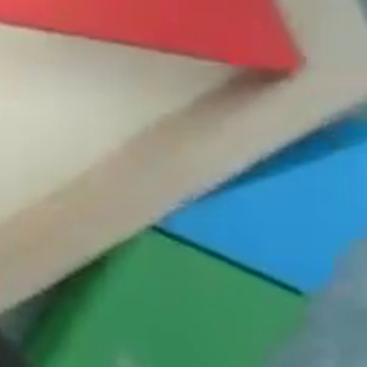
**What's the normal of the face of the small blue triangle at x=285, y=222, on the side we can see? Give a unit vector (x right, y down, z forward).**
x=0.45, y=0.43, z=-0.79

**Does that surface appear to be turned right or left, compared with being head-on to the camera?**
Right

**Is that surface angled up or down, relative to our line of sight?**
Down

